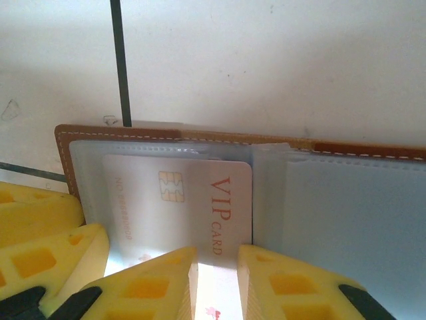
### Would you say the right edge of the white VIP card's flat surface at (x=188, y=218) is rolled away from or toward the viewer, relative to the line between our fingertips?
Toward.

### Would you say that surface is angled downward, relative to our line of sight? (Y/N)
Y

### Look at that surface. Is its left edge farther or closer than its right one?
Farther.

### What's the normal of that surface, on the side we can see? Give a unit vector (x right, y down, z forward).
x=-0.32, y=0.32, z=-0.89

